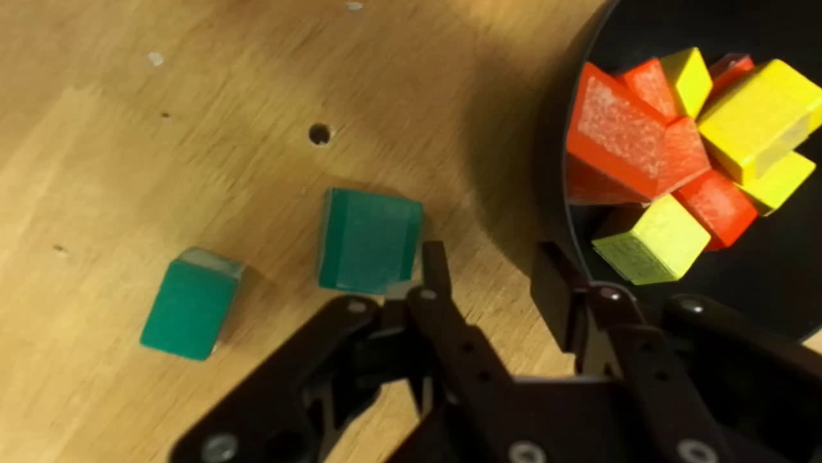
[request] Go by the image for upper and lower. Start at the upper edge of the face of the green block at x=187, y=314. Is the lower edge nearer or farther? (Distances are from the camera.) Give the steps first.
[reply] Normal (right, down, forward): x=0.24, y=0.11, z=-0.97
Result: farther
